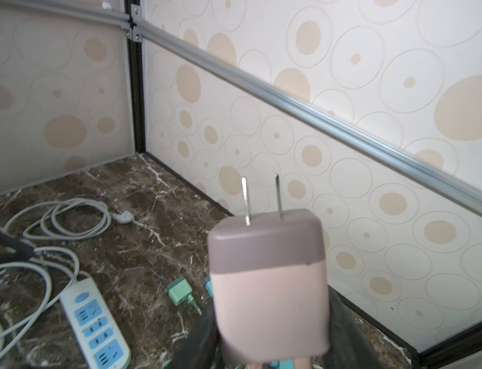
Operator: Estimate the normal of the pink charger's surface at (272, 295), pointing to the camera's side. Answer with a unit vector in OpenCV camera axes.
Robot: x=-0.15, y=0.05, z=-0.99
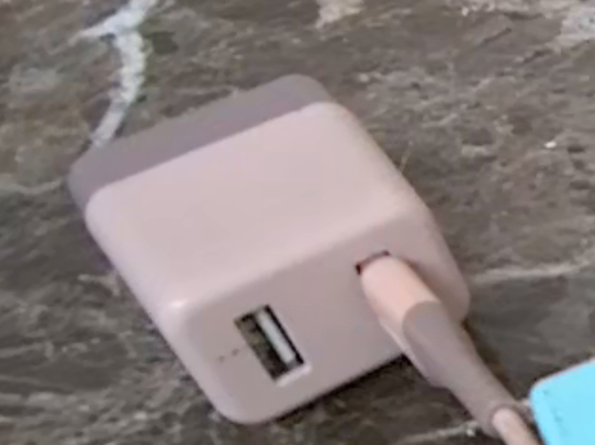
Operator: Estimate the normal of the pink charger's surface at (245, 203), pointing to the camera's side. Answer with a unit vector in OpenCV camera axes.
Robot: x=-0.35, y=-0.73, z=-0.58
